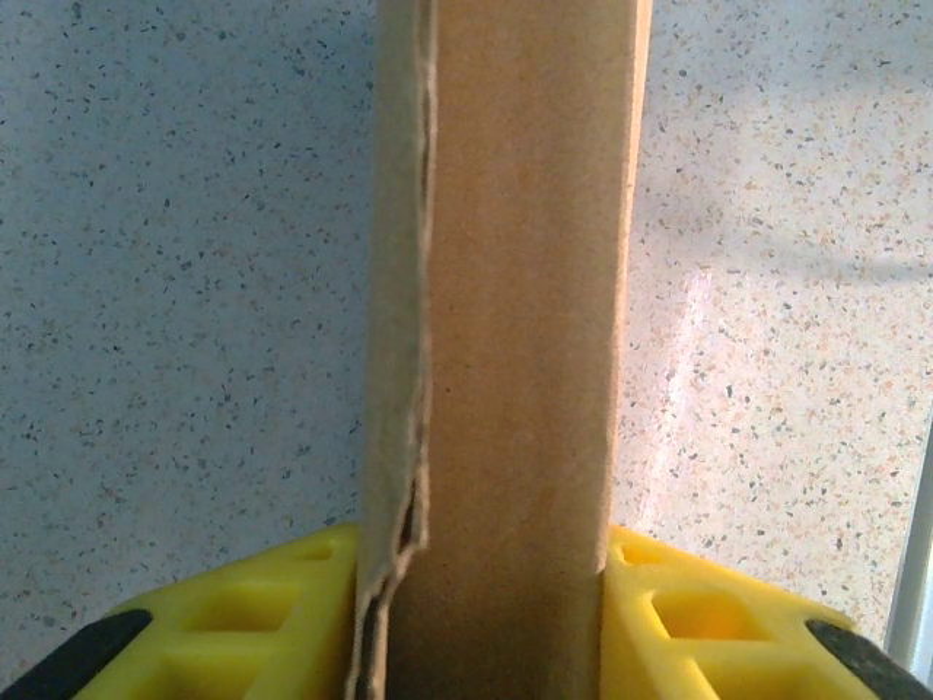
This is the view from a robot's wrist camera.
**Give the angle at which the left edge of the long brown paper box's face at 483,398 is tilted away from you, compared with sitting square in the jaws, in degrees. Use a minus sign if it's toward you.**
0

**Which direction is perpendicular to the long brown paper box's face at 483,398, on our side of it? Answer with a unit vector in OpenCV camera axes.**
(-0.03, 0.02, -1.00)

